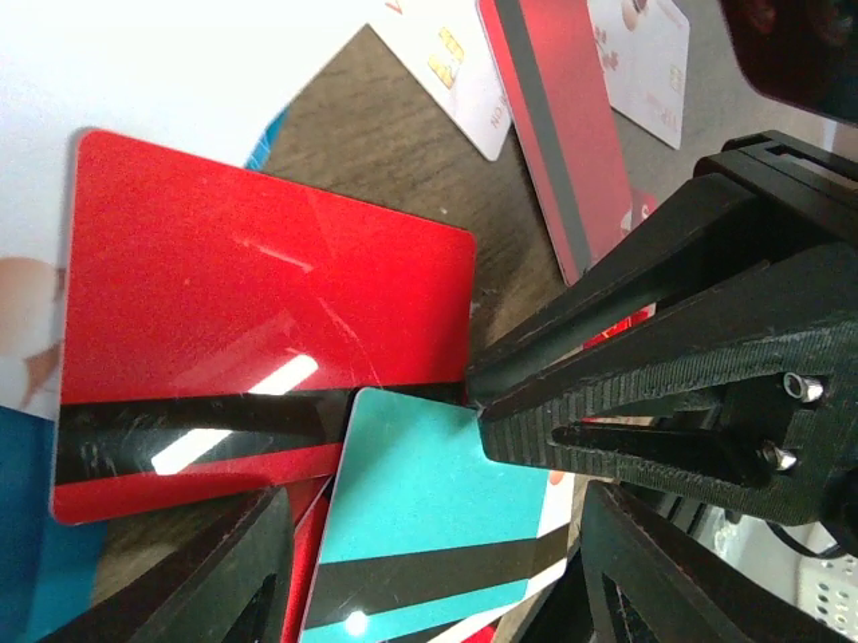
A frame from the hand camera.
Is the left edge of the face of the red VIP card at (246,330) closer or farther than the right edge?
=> closer
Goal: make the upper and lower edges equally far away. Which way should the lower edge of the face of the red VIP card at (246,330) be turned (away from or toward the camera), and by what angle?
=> turn it toward the camera by 6°
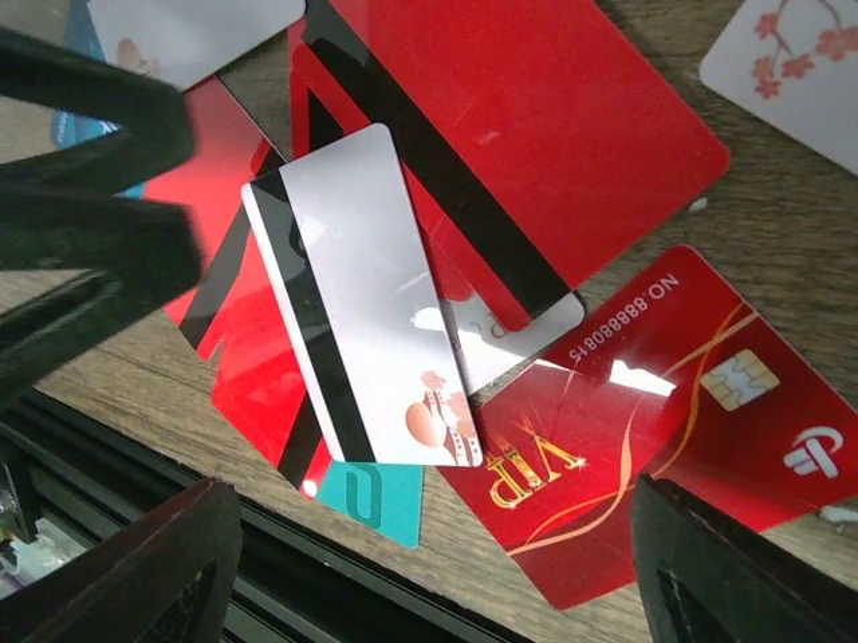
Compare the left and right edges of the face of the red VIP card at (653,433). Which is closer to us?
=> the right edge
